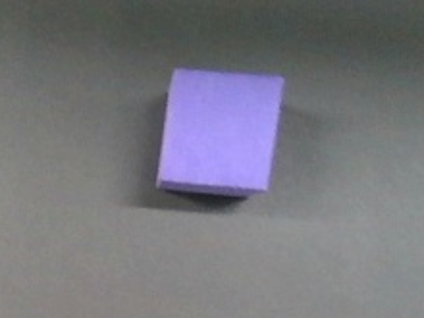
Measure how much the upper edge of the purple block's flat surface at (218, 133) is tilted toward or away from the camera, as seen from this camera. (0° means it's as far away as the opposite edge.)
away by 8 degrees
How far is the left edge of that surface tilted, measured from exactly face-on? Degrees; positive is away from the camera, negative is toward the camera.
-4
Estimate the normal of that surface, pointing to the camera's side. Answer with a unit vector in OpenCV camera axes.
[0.07, -0.11, -0.99]
